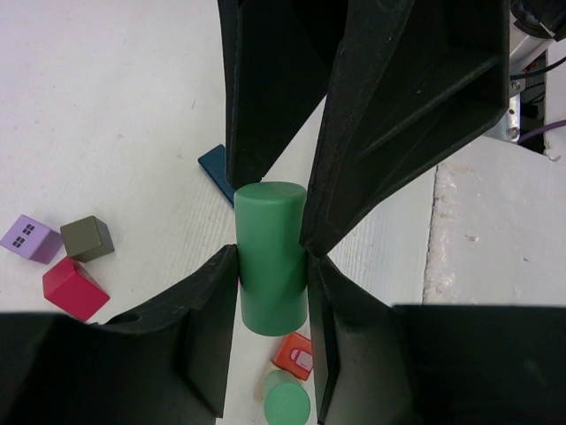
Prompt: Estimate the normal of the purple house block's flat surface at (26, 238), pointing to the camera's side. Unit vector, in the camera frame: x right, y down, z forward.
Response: (0.08, -0.30, -0.95)

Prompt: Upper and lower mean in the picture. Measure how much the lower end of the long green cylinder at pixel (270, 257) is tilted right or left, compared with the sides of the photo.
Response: Right by 3°

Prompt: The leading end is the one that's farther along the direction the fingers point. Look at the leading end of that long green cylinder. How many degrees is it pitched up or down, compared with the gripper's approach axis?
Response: Up by 62°

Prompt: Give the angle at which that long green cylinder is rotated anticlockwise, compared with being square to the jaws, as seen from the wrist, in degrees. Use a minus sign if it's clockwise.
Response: 2

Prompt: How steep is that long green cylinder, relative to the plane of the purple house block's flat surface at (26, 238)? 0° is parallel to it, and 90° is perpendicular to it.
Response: 37°

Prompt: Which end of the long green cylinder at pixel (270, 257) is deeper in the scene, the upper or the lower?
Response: Lower

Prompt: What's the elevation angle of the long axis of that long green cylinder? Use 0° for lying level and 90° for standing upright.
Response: 37°

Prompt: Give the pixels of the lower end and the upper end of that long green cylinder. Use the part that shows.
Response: (274, 335) and (266, 183)

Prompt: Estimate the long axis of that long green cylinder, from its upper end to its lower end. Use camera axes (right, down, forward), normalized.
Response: (0.03, 0.94, 0.33)

